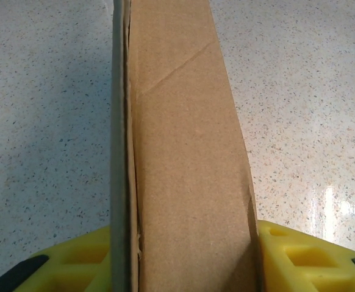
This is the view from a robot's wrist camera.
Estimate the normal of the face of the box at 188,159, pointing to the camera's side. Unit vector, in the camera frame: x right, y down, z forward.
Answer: [0.12, -0.47, -0.87]
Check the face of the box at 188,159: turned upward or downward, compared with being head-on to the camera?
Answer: up
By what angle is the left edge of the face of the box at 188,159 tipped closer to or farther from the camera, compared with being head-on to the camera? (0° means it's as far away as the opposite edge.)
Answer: 10° closer
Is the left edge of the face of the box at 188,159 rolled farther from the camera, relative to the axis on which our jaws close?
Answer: no
